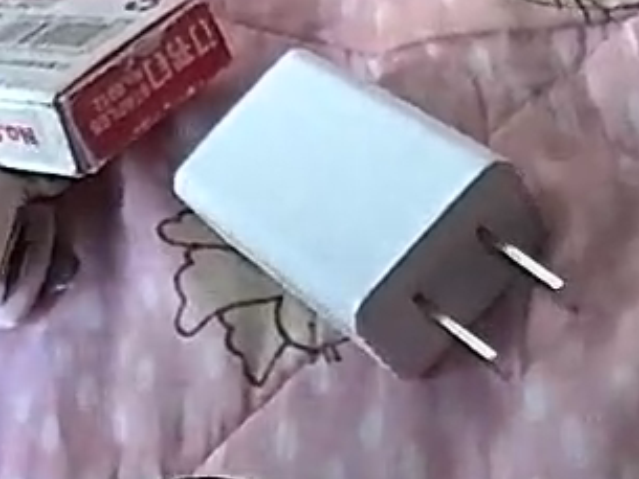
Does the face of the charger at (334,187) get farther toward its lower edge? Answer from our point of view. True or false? False.
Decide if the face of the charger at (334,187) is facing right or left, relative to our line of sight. Left.
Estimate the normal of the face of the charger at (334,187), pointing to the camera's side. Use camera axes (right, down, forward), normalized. [-0.39, -0.50, -0.77]
